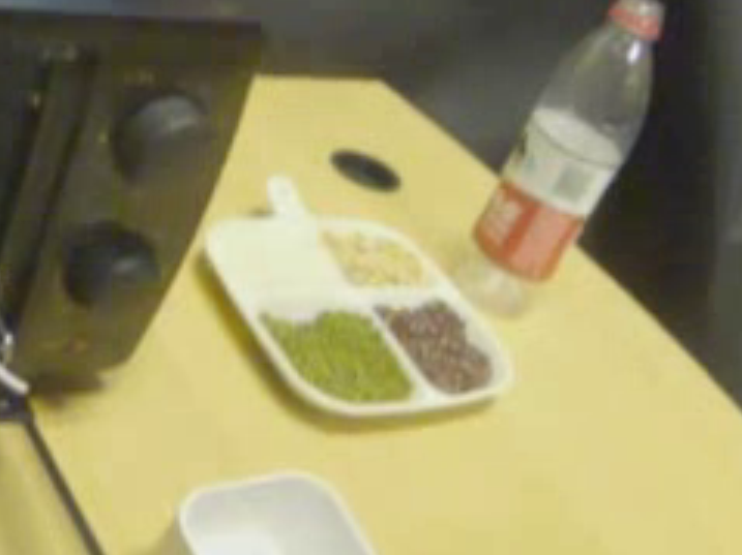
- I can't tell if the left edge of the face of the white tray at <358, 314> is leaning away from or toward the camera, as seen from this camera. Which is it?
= toward the camera
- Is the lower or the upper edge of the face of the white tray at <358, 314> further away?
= the upper edge
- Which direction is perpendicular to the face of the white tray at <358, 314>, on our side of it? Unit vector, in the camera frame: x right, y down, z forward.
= [0.43, -0.70, -0.57]
